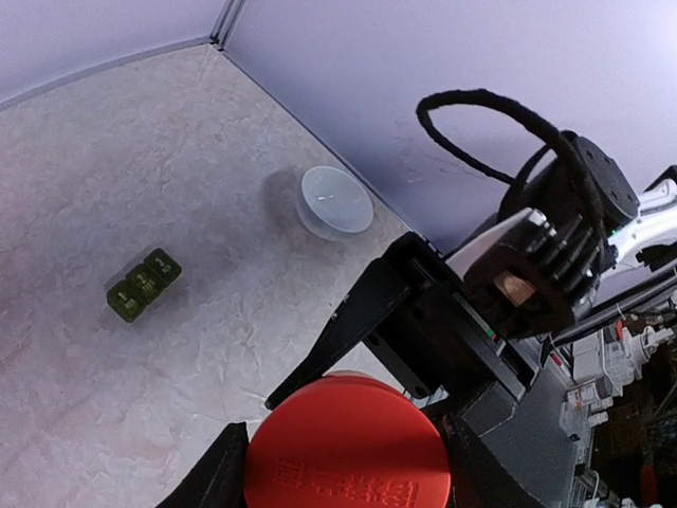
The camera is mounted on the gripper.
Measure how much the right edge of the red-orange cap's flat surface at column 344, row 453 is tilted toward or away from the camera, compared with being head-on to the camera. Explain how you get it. Normal (right, down, forward): x=-0.03, y=-0.36, z=-0.93
Result: Toward the camera by 1°
